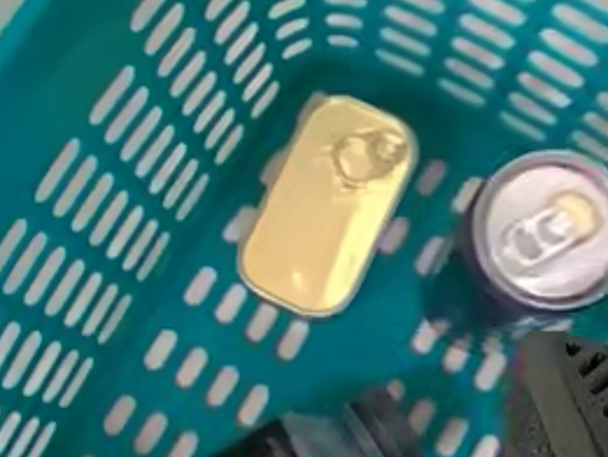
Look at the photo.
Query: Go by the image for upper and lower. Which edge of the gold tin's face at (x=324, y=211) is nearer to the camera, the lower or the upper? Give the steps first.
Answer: Normal (right, down, forward): (0.01, -0.22, -0.98)
Result: Lower.
